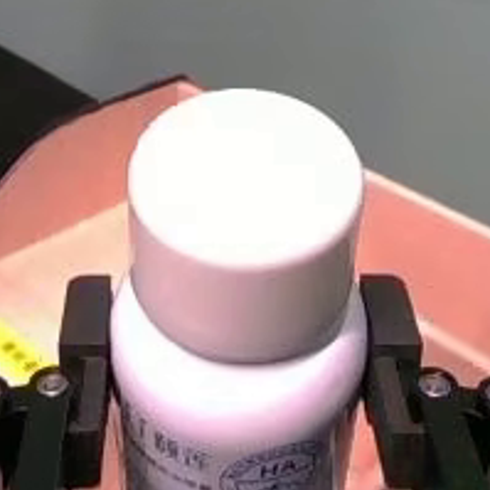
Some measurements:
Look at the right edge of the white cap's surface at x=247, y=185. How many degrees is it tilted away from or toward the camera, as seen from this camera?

0 degrees.

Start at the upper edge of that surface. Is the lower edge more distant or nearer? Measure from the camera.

Nearer.

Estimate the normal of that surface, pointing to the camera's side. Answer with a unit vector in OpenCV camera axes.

(0.00, -0.63, -0.77)

